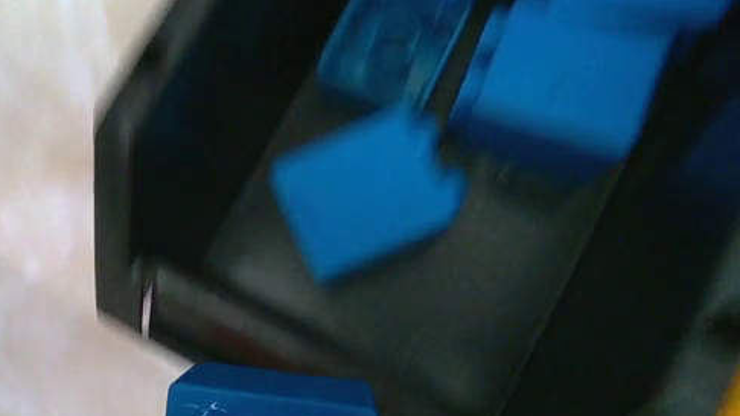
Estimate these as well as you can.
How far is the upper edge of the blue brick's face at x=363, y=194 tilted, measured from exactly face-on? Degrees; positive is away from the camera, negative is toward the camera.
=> 14
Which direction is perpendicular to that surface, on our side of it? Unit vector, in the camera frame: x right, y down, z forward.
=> [0.03, -0.21, -0.98]
